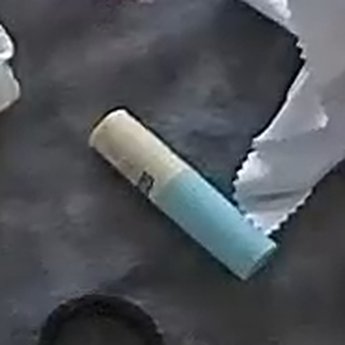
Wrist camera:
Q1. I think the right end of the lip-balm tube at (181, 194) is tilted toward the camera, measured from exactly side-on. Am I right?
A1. Yes

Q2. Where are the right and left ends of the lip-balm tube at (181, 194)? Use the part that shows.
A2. (264, 265) and (98, 121)

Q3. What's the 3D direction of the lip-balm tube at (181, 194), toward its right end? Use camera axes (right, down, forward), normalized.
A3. [0.73, 0.65, -0.21]

